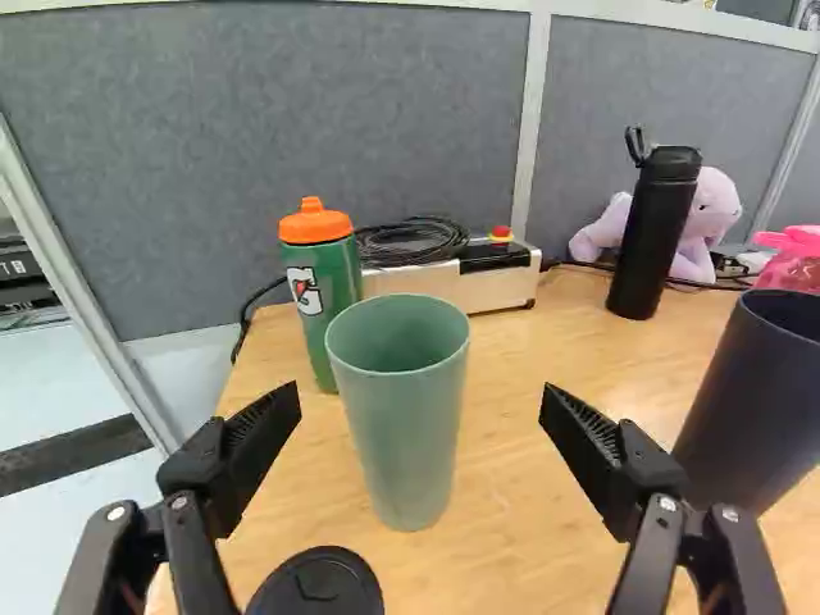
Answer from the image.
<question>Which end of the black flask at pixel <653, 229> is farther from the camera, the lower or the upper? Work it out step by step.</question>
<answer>Ends: upper <680, 123>; lower <629, 318>
Axis, lower to upper (right, down, forward): (-0.07, -0.91, -0.41)
Result: the lower end</answer>
